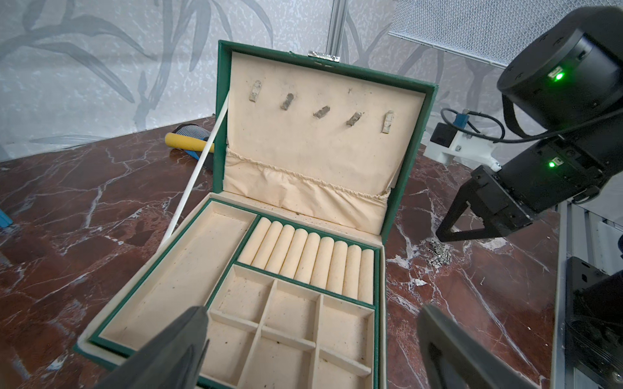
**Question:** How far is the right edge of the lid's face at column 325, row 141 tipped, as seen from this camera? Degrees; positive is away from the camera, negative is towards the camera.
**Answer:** -6

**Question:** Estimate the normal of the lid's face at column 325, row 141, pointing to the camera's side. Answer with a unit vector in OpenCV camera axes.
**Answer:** (-0.16, 0.31, -0.94)

